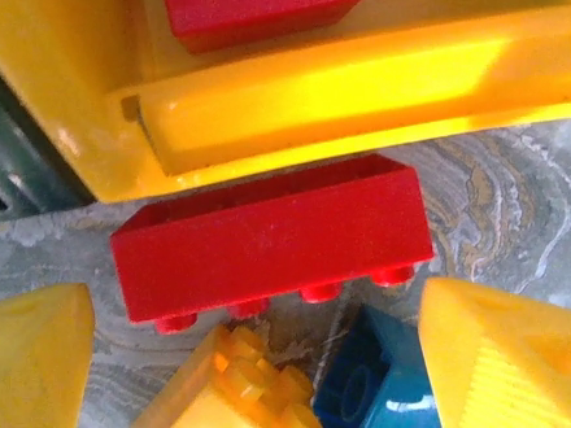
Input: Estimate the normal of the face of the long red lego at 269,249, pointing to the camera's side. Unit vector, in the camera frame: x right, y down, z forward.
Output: [0.02, 0.22, -0.98]
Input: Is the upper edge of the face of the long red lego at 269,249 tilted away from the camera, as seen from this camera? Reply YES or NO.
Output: NO
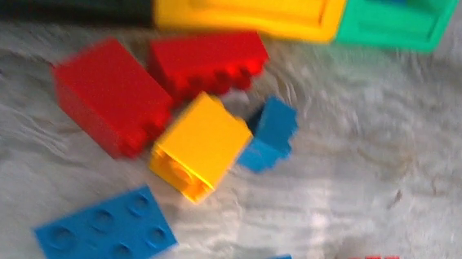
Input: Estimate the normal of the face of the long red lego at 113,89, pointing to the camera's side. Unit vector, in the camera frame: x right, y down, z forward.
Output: [0.35, -0.42, -0.84]
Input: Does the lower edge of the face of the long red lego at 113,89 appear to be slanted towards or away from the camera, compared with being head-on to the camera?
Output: towards
